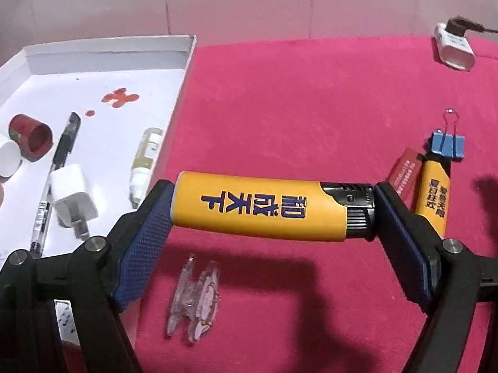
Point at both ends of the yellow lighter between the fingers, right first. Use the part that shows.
<375, 215> and <173, 195>
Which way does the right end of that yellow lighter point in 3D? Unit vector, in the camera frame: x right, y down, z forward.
[0.99, 0.11, -0.11]
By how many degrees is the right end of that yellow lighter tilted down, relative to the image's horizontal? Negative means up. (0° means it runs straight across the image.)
5
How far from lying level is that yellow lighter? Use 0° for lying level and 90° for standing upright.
0 degrees
